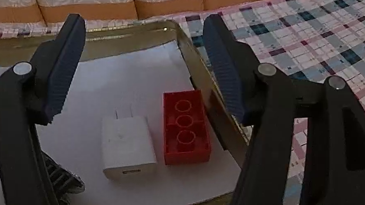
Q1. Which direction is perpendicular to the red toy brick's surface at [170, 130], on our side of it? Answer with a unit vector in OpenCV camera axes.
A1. [-0.07, -0.60, -0.80]

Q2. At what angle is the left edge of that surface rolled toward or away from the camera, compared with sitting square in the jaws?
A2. away from the camera by 9 deg

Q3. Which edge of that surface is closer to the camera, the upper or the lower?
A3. the lower edge

